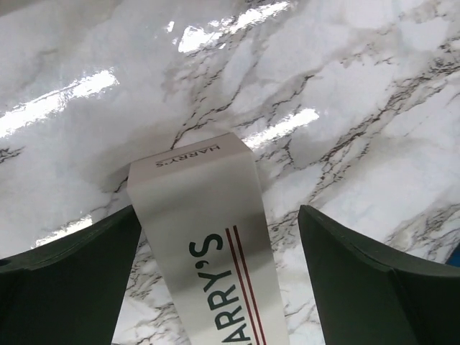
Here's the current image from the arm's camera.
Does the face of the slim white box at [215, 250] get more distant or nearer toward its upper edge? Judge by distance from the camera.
nearer
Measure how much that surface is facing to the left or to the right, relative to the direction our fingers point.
right by 17°
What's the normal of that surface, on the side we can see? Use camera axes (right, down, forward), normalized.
(0.26, 0.33, -0.91)
